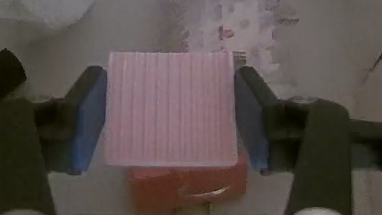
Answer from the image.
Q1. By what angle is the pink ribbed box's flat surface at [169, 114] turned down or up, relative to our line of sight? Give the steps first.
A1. Normal (right, down, forward): (0.03, -0.31, -0.95)
Result: 18 degrees up.

